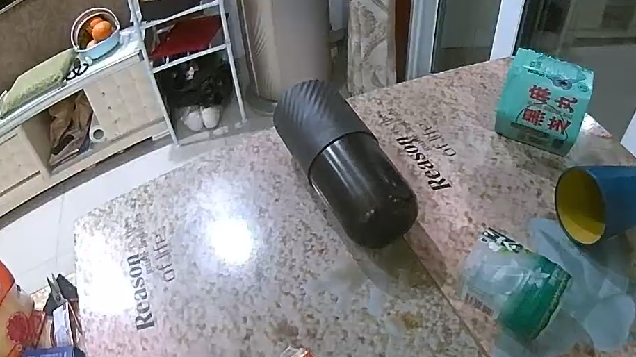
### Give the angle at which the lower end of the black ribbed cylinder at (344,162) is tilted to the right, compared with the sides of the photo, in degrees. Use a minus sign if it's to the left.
34

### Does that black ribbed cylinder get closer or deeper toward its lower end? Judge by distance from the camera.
Closer

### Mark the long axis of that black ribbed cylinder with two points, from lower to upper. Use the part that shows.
(397,238) and (292,86)

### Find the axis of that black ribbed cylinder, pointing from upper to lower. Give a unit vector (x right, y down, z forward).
(0.45, 0.71, -0.55)

